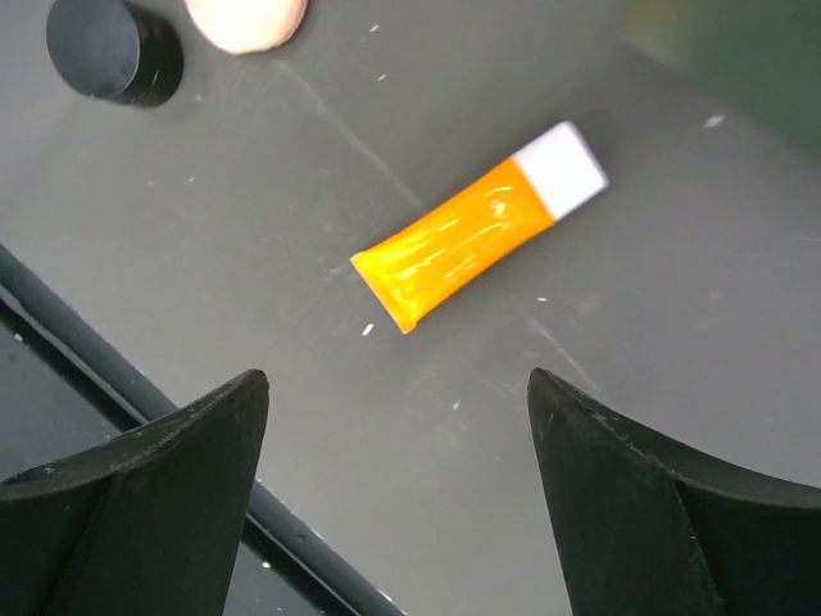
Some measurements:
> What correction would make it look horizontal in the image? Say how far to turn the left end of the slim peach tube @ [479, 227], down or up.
turn it up by 35°
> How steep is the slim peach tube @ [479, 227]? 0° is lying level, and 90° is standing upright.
2°
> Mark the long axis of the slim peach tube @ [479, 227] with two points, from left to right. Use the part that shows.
[378, 298] and [589, 148]
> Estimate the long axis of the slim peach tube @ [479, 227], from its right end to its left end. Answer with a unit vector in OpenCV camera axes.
x=-0.79, y=0.54, z=0.30
